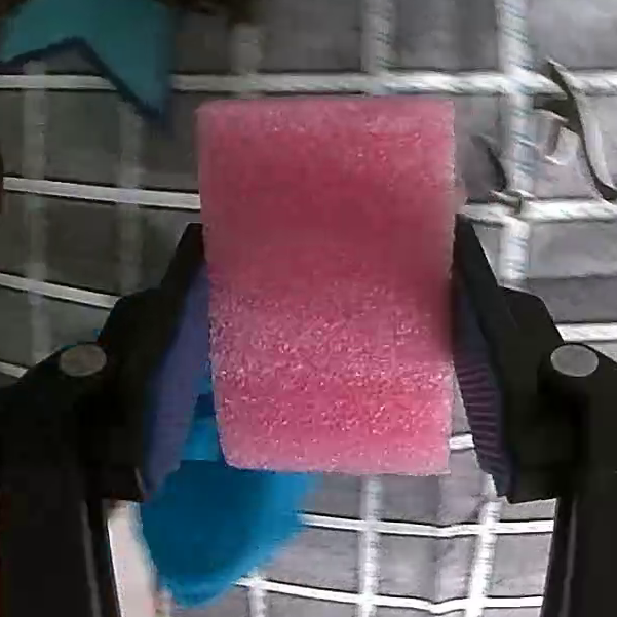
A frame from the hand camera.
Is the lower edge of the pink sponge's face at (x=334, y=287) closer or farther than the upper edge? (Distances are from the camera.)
Farther.
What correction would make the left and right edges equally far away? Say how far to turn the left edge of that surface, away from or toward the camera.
Turn it 5 degrees toward the camera.
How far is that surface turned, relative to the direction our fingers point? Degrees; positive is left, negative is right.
6
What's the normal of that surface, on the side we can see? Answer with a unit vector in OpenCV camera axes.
[-0.13, 0.31, -0.94]
